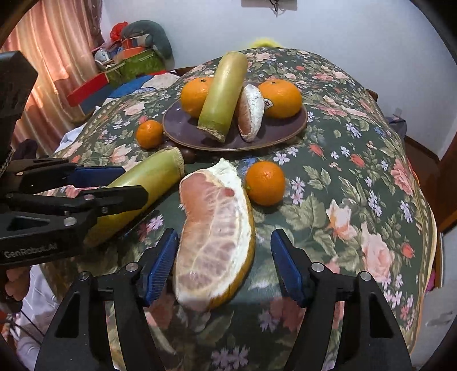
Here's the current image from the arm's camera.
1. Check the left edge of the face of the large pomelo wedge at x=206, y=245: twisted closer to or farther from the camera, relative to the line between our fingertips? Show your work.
Normal (right, down, forward): x=-0.25, y=-0.62, z=-0.74
Line between the fingertips: x=1.00, y=0.00, z=0.03
Result: Farther from the camera.
